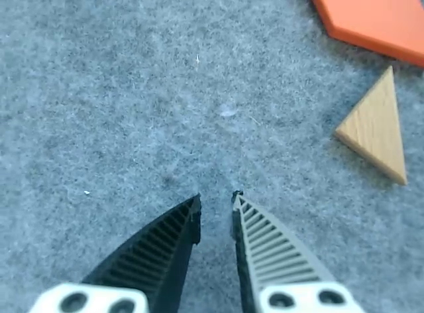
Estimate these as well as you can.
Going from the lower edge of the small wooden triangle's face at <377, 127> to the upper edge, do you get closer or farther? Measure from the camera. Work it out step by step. Normal (right, down, forward): [-0.13, -0.09, -0.99]
Result: Farther.
